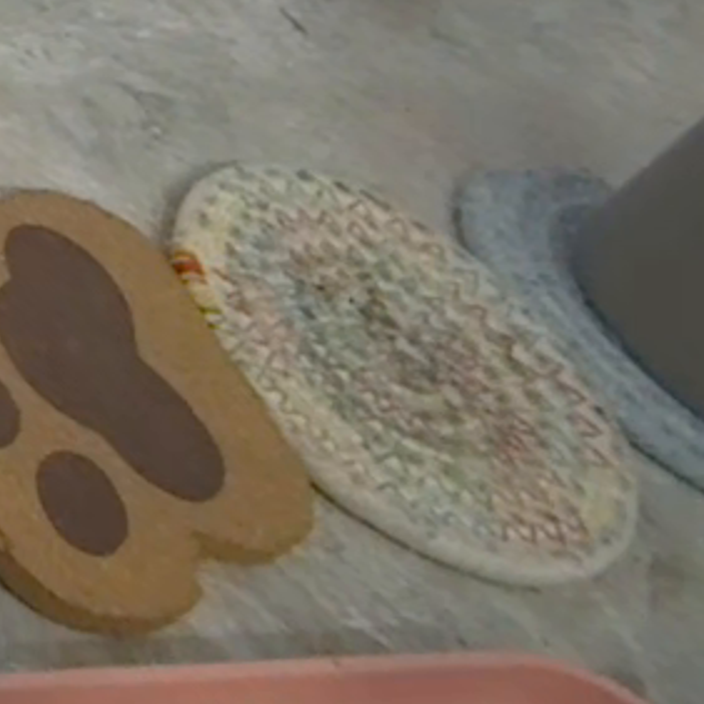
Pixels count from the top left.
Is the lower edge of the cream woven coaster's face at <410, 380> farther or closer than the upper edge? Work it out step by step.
Normal (right, down, forward): [0.58, -0.56, -0.59]
Result: Closer.
